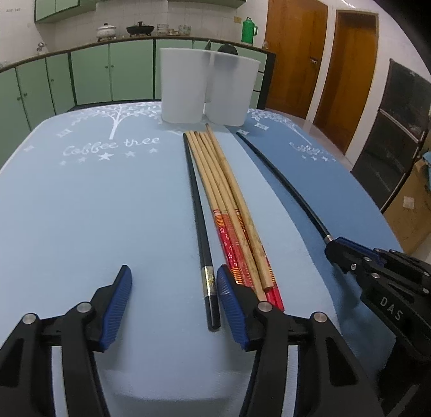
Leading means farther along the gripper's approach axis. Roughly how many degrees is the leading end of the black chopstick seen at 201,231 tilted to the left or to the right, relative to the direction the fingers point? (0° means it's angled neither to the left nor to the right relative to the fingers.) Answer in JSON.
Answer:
{"direction": "left", "degrees": 2}
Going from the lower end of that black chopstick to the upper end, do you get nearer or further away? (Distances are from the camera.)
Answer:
Further away
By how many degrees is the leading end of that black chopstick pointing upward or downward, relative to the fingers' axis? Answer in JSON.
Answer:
{"direction": "up", "degrees": 34}
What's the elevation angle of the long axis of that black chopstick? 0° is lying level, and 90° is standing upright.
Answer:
1°
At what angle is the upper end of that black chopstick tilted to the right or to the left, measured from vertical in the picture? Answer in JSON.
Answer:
{"direction": "left", "degrees": 9}
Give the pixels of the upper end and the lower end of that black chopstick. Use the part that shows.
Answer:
184,133 and 214,330
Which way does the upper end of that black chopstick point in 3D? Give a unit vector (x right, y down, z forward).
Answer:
[-0.18, -0.73, 0.66]
